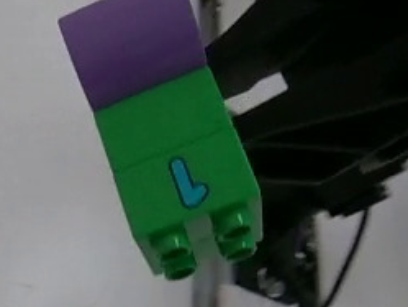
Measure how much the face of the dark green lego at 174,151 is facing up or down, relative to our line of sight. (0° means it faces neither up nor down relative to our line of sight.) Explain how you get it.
Normal (right, down, forward): x=-0.05, y=-0.46, z=-0.89
Result: up by 28 degrees
